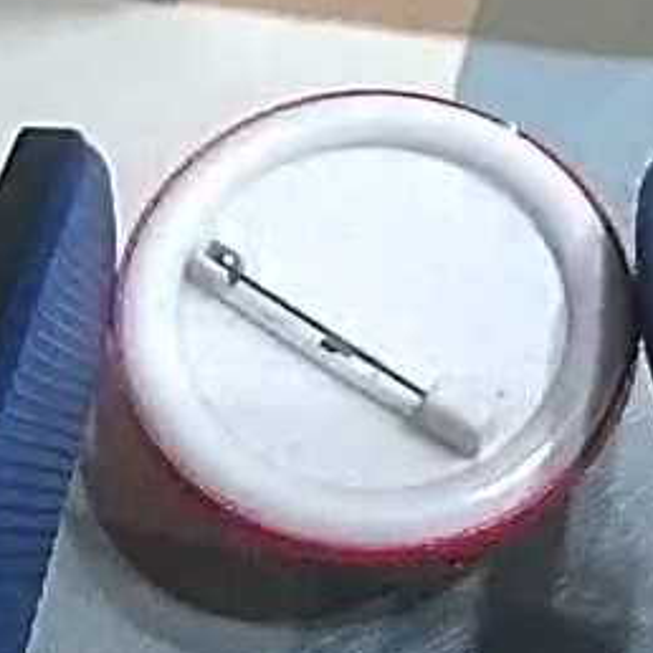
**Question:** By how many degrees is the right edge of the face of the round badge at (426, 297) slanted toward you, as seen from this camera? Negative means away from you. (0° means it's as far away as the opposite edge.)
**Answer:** 1

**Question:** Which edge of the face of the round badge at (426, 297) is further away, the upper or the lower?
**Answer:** upper

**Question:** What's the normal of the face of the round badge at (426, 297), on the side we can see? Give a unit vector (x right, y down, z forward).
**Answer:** [-0.07, -0.35, -0.94]

